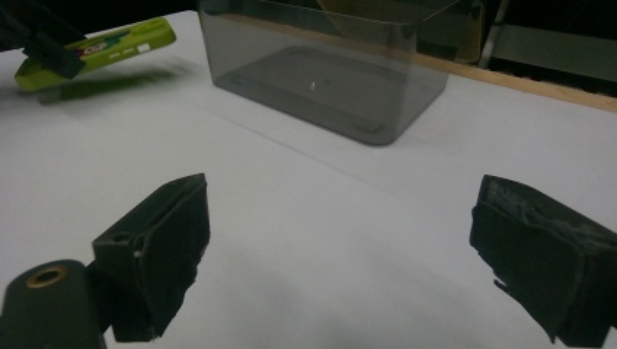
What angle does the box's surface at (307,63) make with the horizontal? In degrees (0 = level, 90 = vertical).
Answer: 89°
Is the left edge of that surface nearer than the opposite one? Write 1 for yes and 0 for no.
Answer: 0
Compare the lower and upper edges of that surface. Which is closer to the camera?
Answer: The upper edge
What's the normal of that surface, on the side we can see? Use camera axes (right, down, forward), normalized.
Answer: (-0.60, 0.51, -0.62)
